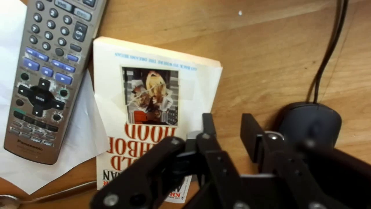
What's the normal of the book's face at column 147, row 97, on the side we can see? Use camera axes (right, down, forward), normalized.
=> [-0.03, 0.50, -0.87]
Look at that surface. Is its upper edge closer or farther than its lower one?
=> Closer
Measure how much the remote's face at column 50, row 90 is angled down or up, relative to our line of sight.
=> 26° down
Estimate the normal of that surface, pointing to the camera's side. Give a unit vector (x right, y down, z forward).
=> [0.00, 0.44, -0.90]
